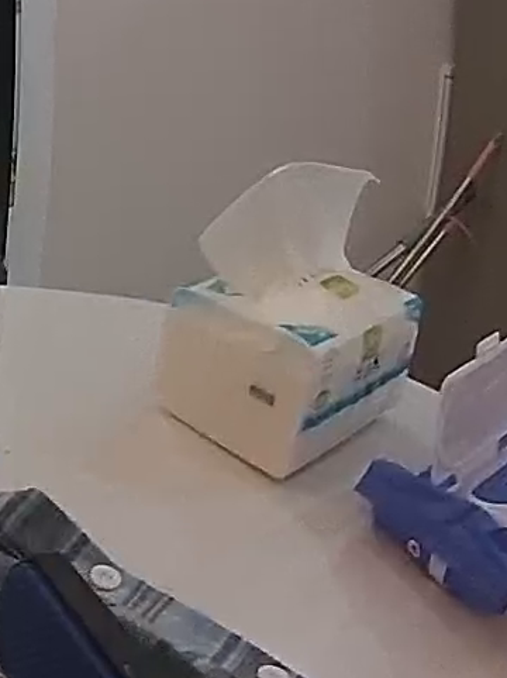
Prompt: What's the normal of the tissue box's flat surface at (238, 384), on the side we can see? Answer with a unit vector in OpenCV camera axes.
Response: [-0.53, 0.18, -0.83]

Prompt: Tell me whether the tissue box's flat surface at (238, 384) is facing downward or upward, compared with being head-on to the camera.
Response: Down

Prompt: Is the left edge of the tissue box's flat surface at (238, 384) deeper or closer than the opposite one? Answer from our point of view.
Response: Deeper

